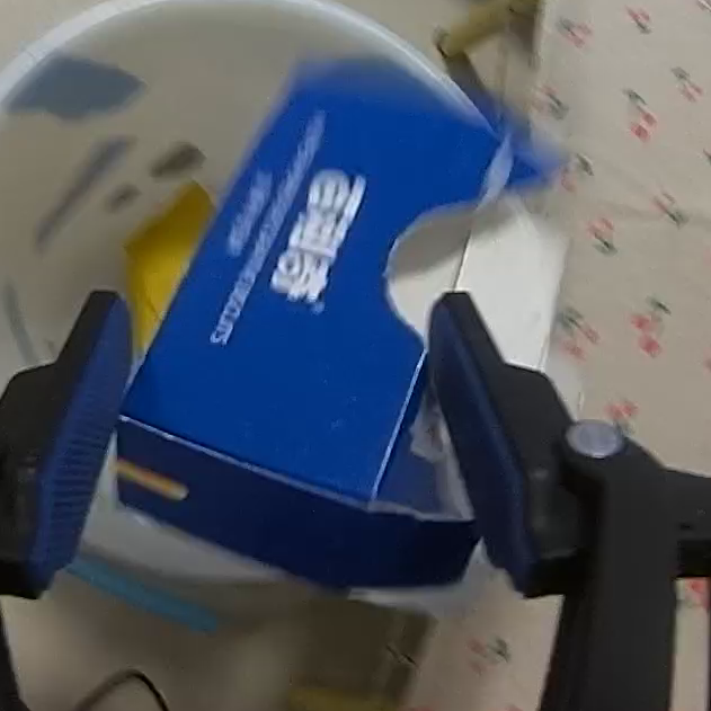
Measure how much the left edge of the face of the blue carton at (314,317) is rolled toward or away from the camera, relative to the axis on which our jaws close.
2 degrees away from the camera
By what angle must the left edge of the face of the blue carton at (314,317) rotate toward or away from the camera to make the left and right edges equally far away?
turn it 2 degrees away from the camera
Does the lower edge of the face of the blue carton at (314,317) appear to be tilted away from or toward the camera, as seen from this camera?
toward the camera
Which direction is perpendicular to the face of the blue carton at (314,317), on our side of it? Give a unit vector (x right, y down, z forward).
[0.09, -0.22, -0.97]
